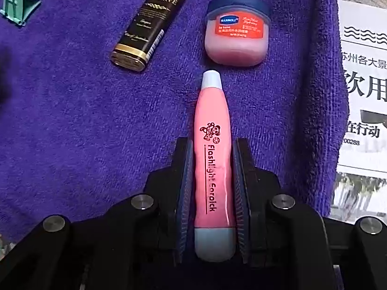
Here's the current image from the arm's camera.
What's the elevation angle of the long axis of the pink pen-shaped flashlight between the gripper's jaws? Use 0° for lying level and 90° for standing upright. 10 degrees
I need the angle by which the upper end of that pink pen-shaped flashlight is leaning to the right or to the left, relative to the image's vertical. 1 degree to the left
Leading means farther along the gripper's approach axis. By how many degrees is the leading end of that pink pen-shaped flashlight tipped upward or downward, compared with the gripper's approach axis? 35 degrees upward
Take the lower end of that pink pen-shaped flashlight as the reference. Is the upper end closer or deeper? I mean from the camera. deeper
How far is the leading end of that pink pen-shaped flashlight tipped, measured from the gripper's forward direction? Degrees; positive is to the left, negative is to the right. 1
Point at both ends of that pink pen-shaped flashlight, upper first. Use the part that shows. x=211, y=70 and x=215, y=261
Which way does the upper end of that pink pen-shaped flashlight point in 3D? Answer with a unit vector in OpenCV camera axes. x=0.02, y=-0.90, z=0.44
